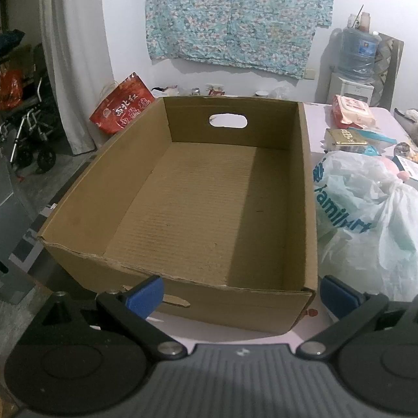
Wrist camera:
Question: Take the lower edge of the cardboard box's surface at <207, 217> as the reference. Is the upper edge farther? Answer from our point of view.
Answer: yes

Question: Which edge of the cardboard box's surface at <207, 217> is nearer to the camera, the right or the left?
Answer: right

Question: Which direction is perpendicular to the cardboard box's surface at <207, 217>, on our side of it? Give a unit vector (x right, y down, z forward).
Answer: (-0.11, -0.67, -0.74)

